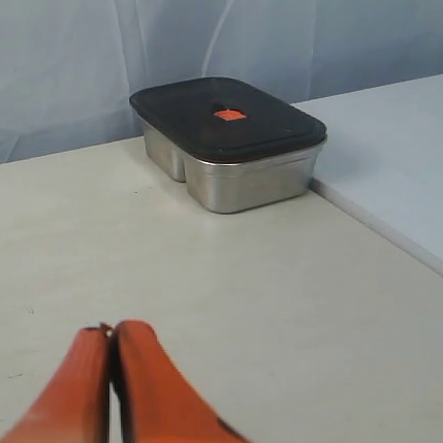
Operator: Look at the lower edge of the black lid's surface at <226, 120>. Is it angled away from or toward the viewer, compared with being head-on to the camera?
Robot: toward
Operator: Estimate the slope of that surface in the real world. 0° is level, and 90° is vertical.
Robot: 1 degree
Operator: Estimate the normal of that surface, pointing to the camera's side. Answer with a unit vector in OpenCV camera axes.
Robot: [0.01, -0.84, -0.54]
